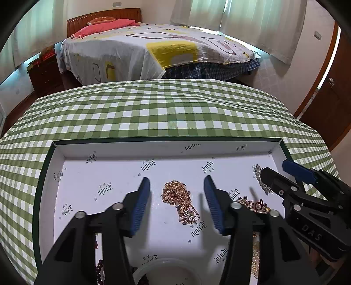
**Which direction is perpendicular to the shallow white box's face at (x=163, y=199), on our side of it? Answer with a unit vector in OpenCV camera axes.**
(0.11, -0.60, -0.79)

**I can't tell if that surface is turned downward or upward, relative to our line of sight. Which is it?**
upward

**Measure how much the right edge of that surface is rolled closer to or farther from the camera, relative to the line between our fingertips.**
6 deg farther from the camera

